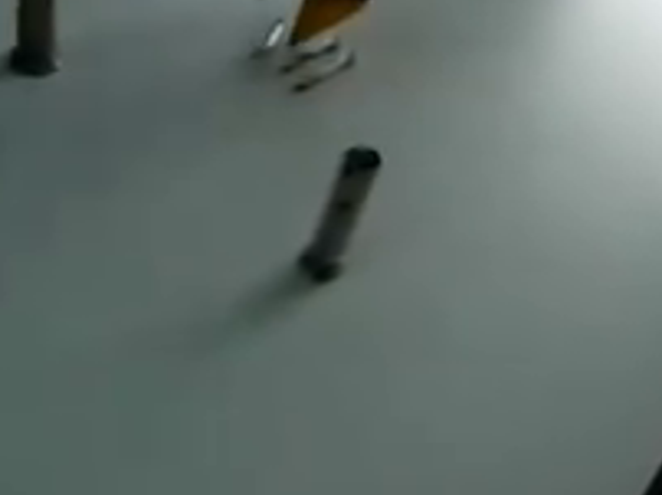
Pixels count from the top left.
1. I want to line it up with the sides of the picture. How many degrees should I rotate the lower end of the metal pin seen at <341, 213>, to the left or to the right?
turn it 22° right
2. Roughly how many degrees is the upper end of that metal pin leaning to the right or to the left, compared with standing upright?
0°
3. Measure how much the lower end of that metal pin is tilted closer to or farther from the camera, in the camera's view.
45° farther
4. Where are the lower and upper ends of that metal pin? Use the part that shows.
<314, 279> and <367, 147>
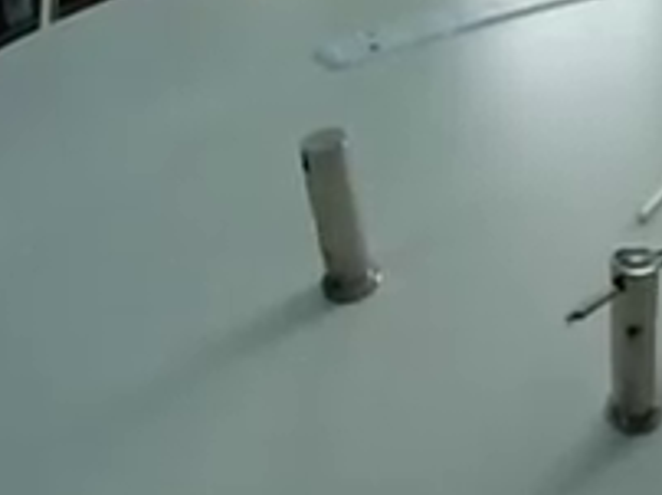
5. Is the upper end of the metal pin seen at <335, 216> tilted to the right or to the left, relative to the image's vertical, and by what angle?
13° left
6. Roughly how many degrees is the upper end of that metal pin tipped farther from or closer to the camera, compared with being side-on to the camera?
30° closer
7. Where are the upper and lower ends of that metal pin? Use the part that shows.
<319, 130> and <357, 300>
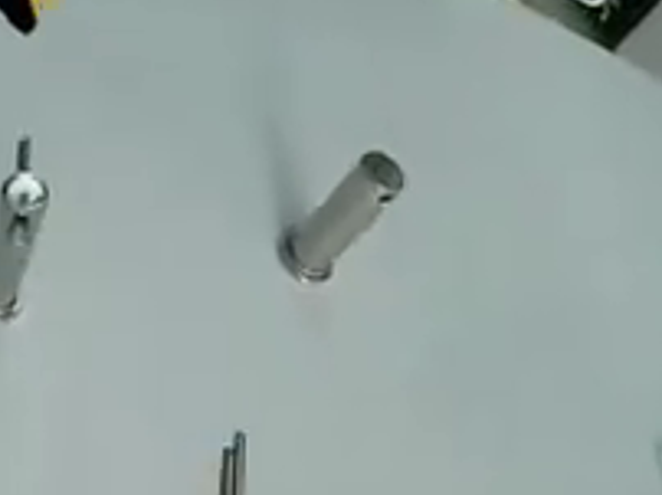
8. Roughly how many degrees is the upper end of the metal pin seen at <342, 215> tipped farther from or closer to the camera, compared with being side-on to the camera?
39° closer
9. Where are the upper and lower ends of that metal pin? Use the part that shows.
<393, 160> and <290, 270>
